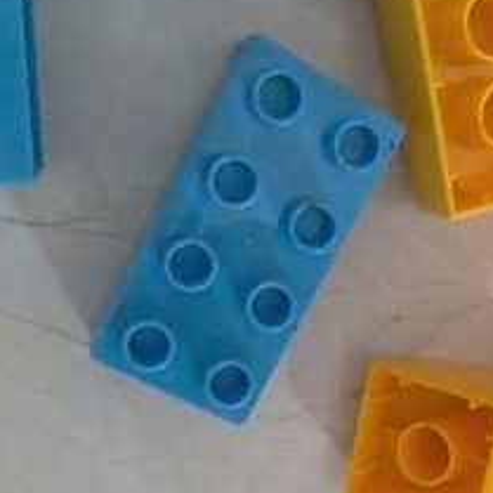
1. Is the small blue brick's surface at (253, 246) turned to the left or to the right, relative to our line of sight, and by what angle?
9 degrees to the right
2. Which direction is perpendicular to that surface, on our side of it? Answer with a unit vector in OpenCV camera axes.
[0.14, 0.11, -0.98]
